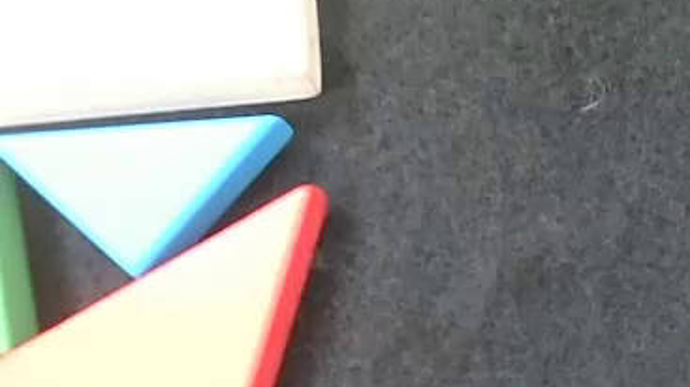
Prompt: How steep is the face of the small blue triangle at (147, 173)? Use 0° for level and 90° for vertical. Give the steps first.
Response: Normal (right, down, forward): [-0.30, -0.28, -0.91]
Up: [-0.30, -0.24, -0.92]
Result: 2 degrees

